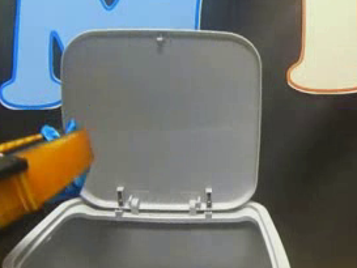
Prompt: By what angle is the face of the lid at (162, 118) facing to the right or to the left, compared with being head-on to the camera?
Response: 3 degrees to the left

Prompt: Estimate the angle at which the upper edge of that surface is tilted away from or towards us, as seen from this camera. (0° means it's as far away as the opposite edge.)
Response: 18 degrees towards us

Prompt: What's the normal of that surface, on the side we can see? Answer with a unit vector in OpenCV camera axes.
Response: [-0.01, 0.34, -0.94]

